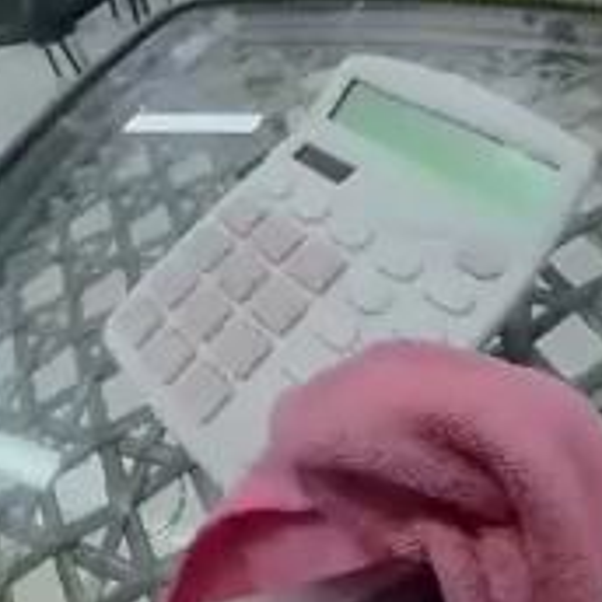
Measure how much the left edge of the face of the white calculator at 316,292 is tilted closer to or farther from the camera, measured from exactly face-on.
farther by 27°
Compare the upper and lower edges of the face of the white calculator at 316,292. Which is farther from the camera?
upper
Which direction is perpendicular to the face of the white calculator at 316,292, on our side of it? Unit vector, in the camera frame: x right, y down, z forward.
x=-0.43, y=-0.44, z=-0.79
